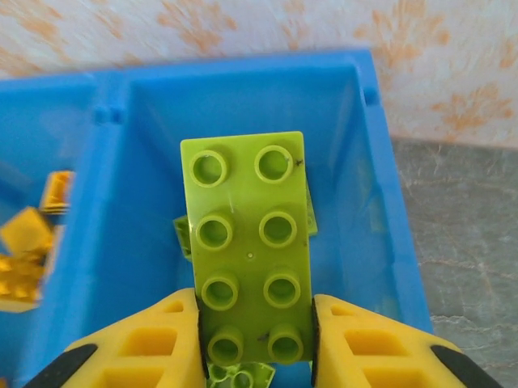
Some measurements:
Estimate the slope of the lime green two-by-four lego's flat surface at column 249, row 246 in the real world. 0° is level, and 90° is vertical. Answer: 30 deg
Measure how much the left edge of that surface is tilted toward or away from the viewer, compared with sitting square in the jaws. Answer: Away by 2 deg
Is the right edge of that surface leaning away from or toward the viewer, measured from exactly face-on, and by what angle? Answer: Toward by 4 deg
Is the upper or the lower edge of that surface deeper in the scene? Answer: Lower
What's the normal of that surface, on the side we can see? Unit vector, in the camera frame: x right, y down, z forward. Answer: [-0.04, 0.09, -0.99]
